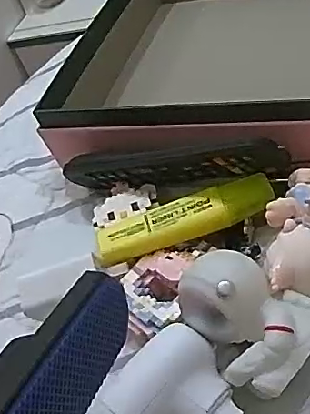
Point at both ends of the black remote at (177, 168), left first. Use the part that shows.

(63, 177) and (292, 158)

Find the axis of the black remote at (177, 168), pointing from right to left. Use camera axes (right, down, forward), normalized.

x=-0.85, y=0.05, z=0.53

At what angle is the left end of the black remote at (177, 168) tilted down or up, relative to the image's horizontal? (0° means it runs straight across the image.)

5 degrees down

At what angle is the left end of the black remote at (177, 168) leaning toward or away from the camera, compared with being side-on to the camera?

31 degrees away

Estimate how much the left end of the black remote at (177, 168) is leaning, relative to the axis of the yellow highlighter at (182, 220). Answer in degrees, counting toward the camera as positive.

-28

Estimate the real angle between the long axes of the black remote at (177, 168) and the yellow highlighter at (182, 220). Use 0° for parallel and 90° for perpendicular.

31 degrees

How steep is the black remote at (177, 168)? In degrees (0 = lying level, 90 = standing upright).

5 degrees

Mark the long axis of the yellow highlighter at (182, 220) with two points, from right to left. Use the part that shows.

(272, 187) and (92, 252)

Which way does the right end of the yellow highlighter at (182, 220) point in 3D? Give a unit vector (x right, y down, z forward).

x=0.94, y=-0.34, z=-0.09

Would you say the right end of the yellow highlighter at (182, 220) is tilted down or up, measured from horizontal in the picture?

up

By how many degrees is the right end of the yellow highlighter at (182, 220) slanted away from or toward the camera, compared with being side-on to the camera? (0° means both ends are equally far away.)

3 degrees toward

